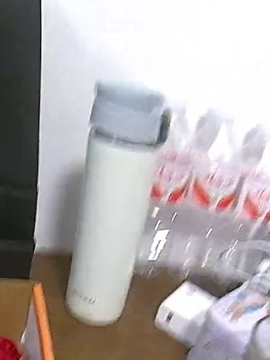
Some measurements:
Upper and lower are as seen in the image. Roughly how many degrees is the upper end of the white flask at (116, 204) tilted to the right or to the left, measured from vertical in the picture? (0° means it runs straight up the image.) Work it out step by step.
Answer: Ends: upper (133, 84); lower (90, 325)
Result: to the right by 10 degrees
